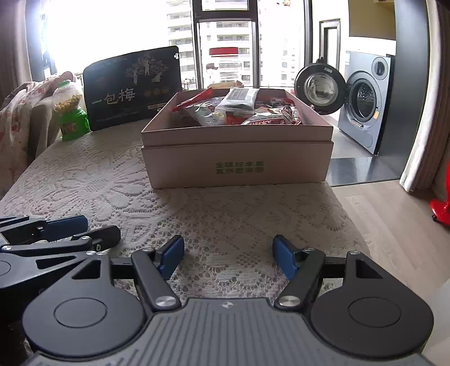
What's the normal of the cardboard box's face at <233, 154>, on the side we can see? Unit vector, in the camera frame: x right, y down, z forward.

x=0.02, y=0.55, z=-0.83

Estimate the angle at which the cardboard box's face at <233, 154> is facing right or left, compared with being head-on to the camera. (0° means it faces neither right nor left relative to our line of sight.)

3° right

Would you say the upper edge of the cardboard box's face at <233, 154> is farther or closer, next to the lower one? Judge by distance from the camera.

closer

